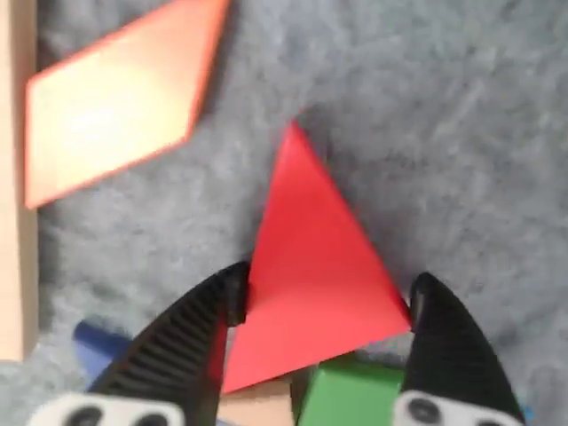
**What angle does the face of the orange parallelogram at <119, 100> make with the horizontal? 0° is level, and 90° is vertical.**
1 degree

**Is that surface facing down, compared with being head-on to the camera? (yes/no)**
yes

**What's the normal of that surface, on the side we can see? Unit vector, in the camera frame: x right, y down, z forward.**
x=-0.06, y=0.48, z=-0.88

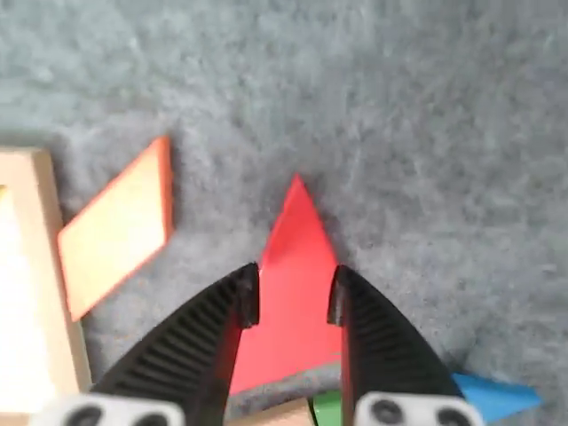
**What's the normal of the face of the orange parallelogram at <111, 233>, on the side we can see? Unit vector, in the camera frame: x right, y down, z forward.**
x=-0.06, y=0.34, z=-0.94

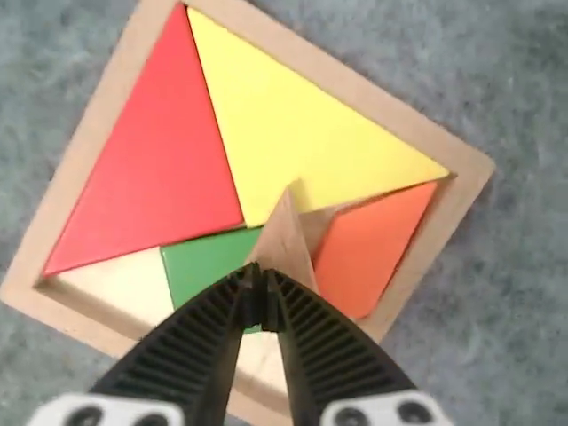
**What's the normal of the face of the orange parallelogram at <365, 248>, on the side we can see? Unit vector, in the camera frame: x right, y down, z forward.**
x=0.02, y=0.19, z=-0.98

